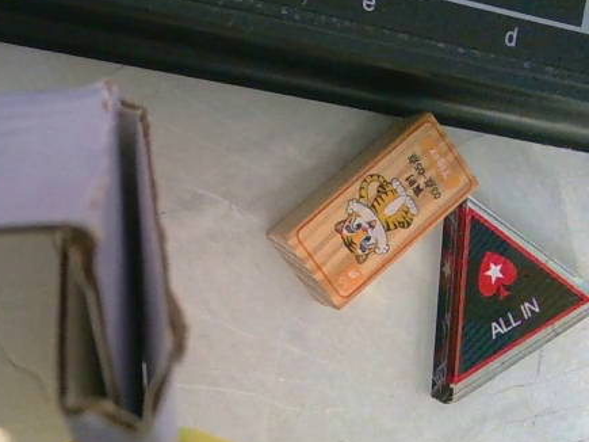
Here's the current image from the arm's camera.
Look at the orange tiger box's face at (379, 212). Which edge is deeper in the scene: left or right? The right edge
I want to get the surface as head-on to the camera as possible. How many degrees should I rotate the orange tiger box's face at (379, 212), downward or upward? 0°
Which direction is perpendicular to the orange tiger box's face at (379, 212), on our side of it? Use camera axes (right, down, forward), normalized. [0.42, 0.01, -0.91]
